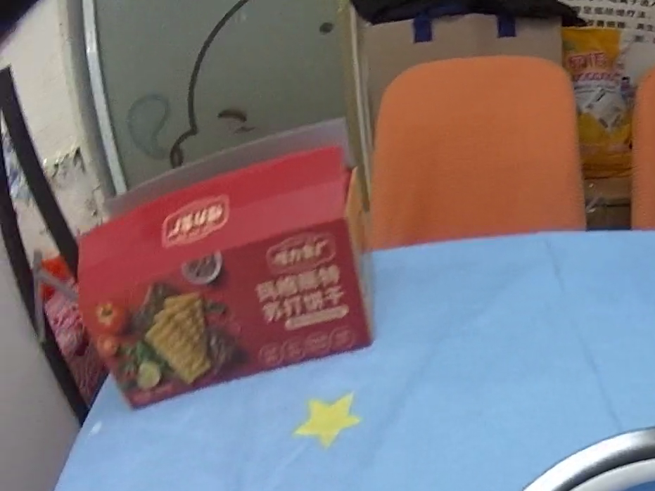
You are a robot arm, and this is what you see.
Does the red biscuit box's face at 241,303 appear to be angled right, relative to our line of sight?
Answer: No
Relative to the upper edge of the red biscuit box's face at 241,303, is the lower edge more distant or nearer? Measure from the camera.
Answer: More distant
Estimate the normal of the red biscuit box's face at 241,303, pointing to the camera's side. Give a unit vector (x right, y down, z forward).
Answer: [-0.07, 0.40, -0.91]
